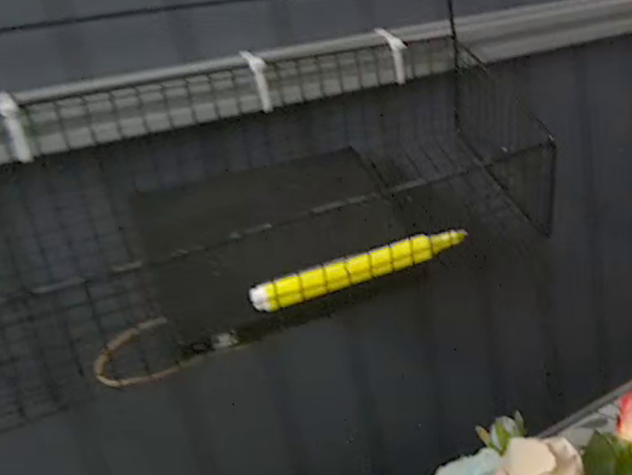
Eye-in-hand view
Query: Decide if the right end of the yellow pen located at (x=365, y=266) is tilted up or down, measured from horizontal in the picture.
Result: up
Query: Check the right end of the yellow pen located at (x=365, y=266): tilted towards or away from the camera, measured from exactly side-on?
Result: away
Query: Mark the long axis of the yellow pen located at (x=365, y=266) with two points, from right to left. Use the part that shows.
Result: (x=466, y=233) and (x=250, y=302)
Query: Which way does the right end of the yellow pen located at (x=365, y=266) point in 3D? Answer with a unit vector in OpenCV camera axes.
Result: (0.94, -0.27, 0.22)
